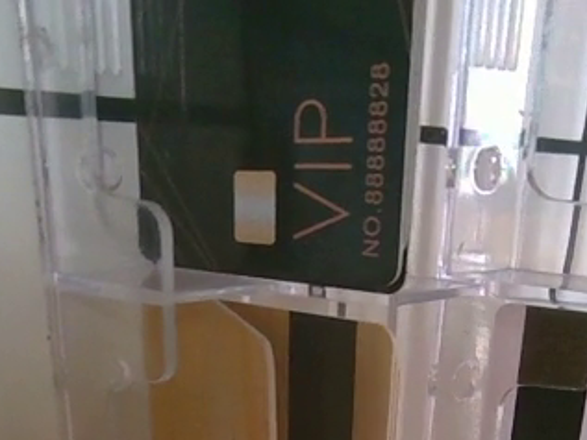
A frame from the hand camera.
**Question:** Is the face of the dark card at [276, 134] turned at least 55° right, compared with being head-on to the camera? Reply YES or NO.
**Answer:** NO

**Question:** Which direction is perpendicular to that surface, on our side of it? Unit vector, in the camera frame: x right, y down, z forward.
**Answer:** [-0.63, 0.04, -0.77]

